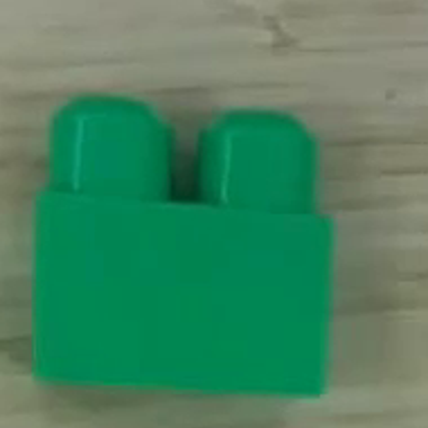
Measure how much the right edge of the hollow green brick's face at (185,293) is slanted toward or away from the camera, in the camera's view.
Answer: 3 degrees away.
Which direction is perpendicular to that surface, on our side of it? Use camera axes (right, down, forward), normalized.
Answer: [0.07, -0.02, -1.00]
